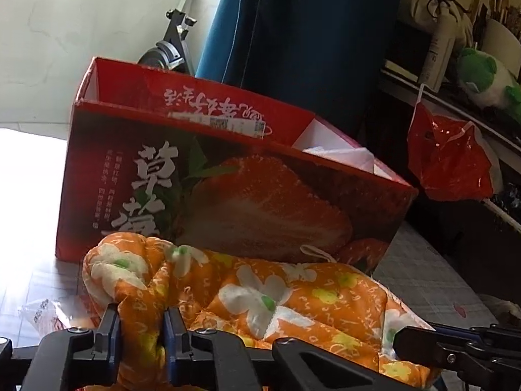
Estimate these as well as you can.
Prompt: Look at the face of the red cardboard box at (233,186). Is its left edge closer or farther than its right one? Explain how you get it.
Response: Normal (right, down, forward): x=0.31, y=0.47, z=-0.83
Result: Closer

